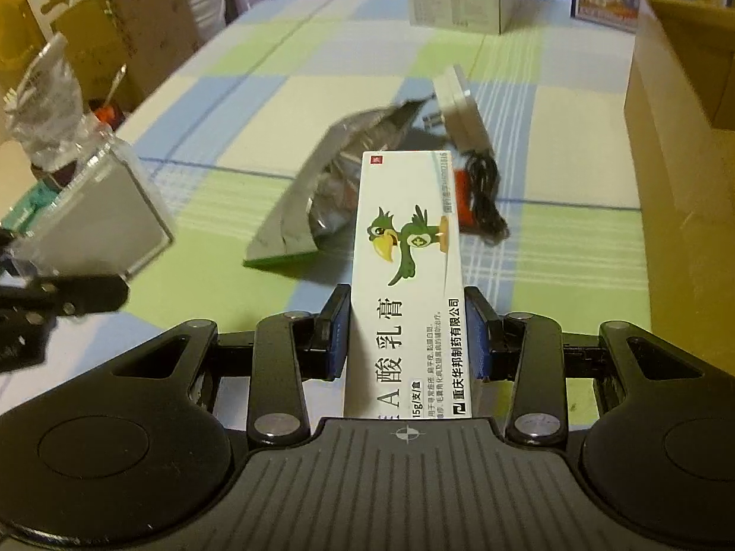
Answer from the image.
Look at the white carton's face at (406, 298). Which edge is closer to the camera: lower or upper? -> lower
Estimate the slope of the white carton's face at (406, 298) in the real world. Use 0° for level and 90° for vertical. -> 8 deg
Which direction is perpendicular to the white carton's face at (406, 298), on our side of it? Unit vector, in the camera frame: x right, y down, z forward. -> (-0.09, -0.48, -0.87)
